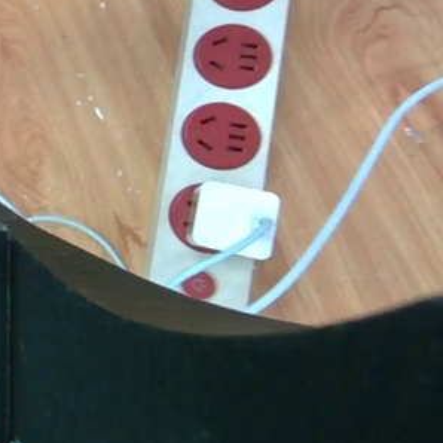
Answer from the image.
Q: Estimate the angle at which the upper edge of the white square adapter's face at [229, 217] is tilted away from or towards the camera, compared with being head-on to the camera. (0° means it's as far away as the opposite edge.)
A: away from the camera by 2°
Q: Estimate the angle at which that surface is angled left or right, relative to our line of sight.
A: right by 8°
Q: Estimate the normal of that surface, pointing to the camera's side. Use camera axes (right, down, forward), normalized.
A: (0.12, -0.03, -0.99)
